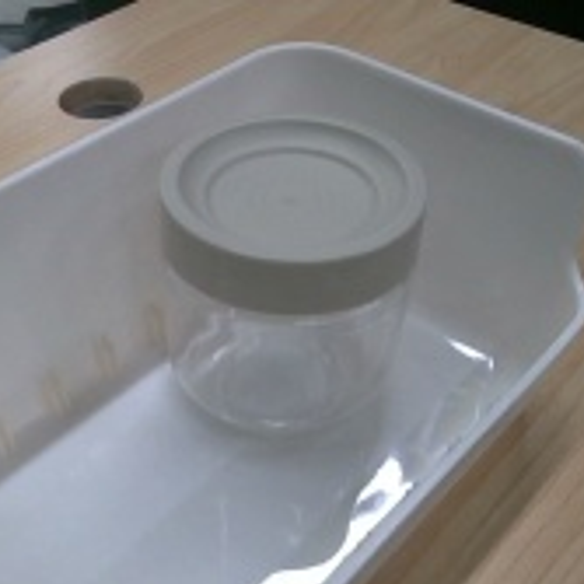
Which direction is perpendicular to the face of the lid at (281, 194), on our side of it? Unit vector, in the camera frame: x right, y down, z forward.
x=0.04, y=-0.72, z=-0.70

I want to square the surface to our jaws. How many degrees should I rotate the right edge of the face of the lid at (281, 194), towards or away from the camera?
Turn it away from the camera by 1 deg.

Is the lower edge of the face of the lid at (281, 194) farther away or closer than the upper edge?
Closer.

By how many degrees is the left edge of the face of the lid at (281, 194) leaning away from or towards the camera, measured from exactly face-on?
Towards the camera by 3 deg.

